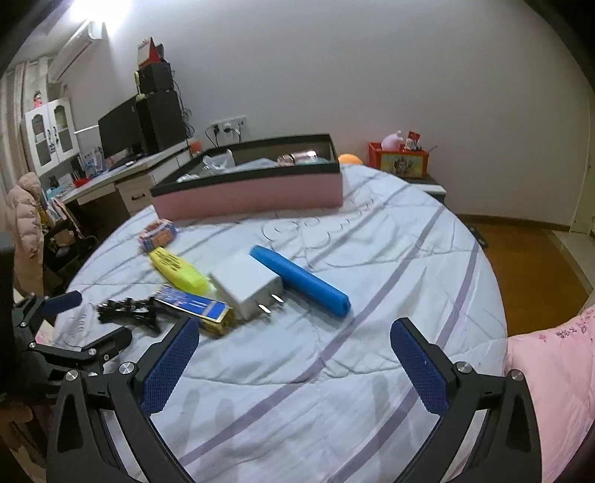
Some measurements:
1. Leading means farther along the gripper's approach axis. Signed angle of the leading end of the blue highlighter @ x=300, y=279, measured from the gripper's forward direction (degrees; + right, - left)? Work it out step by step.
Ends: left x=252, y=246; right x=349, y=311
Axis, right to left (right, down, forward): x=-0.72, y=-0.40, z=0.57
Fingers: x=-0.02, y=-0.20, z=0.98
Result: -47
